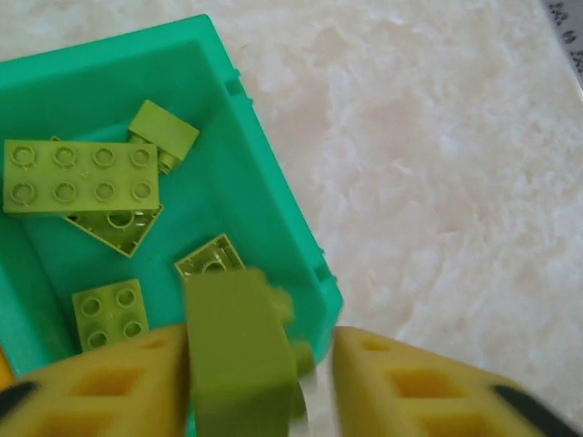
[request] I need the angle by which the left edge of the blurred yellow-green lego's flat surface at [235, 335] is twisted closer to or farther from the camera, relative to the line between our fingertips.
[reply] 2 degrees closer.
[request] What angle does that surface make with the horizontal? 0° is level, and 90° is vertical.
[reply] 48 degrees.
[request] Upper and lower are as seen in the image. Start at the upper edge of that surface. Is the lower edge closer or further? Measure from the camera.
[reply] Closer.
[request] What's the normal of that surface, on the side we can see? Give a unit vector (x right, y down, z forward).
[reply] x=0.08, y=-0.78, z=-0.62
